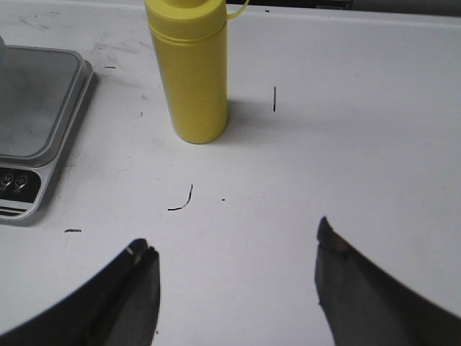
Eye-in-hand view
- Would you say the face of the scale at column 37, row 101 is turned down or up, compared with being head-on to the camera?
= up
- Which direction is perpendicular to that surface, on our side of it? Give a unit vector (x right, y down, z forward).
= x=0.03, y=-0.45, z=-0.89
